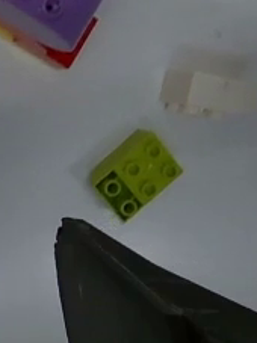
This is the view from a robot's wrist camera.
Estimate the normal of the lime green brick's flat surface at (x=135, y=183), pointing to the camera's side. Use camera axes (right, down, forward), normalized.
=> x=0.38, y=0.16, z=-0.91
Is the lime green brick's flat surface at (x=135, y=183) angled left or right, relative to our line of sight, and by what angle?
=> Right by 23°
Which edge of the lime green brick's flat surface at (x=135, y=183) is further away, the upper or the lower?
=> The lower edge
